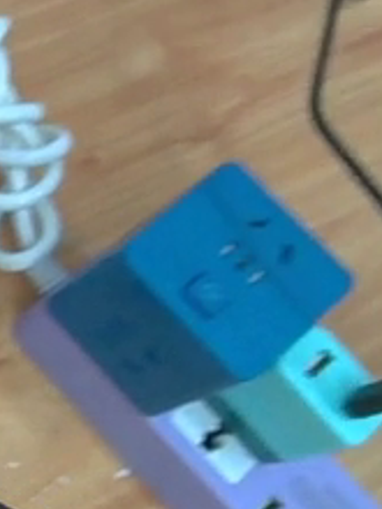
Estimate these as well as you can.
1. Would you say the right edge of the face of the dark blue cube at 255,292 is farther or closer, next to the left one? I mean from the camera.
farther
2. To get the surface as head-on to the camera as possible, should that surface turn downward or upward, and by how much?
turn it downward by 21 deg
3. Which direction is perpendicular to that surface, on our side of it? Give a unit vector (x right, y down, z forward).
(0.50, -0.33, -0.80)
